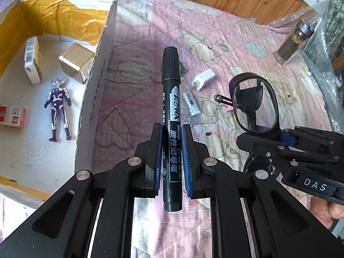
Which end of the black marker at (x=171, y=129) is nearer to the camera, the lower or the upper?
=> lower
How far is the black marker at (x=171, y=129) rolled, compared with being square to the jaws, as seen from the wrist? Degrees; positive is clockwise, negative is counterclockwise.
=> -1
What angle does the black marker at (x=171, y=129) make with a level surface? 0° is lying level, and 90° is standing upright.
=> 10 degrees
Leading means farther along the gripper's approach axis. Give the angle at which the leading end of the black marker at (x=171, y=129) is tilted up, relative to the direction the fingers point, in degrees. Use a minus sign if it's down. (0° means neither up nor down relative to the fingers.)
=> 50
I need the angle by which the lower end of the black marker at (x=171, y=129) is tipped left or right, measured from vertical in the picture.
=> 1 degree right
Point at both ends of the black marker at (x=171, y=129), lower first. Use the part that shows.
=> (x=172, y=211) and (x=170, y=46)
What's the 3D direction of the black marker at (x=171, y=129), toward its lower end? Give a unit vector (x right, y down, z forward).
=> [0.02, 0.99, -0.17]
